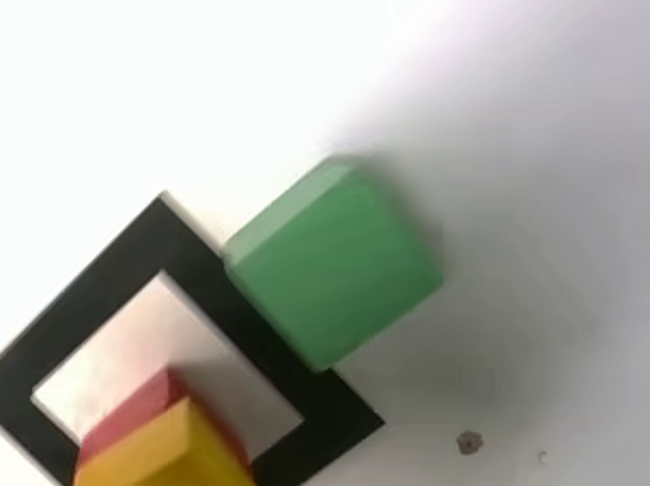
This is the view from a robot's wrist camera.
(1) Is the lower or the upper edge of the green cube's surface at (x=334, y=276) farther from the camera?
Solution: the lower edge
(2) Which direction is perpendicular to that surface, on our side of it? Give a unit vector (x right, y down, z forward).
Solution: (0.15, 0.15, -0.98)
